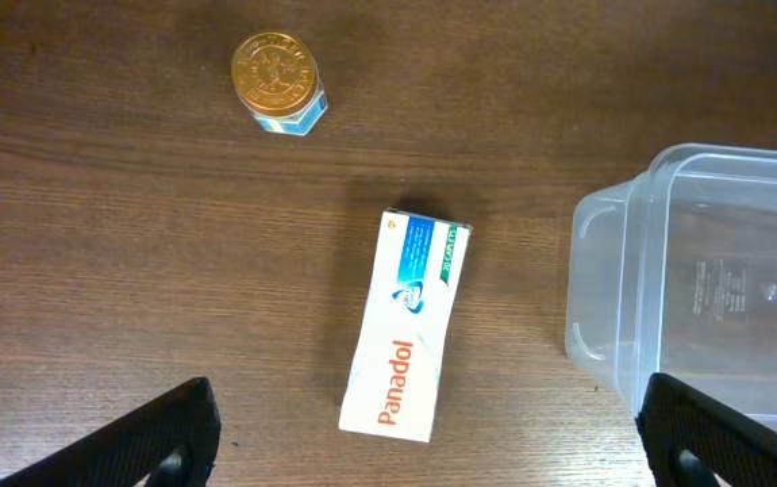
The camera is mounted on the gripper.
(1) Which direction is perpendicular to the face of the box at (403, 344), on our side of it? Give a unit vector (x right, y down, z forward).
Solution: x=0.00, y=0.01, z=-1.00
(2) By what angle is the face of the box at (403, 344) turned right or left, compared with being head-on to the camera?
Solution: 2 degrees right.
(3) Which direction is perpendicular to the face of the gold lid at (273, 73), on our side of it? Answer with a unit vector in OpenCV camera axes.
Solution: x=0.06, y=0.05, z=-1.00
